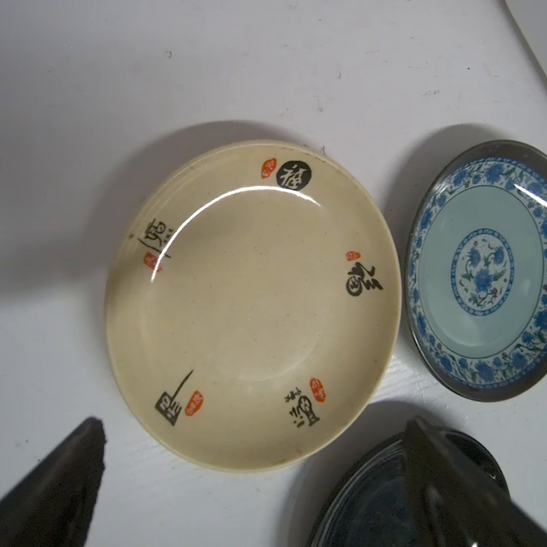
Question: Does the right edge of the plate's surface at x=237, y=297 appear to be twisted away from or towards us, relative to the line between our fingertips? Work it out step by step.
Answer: Normal (right, down, forward): x=0.35, y=0.13, z=-0.93
Line between the fingertips: x=1.00, y=-0.01, z=0.07
Result: away

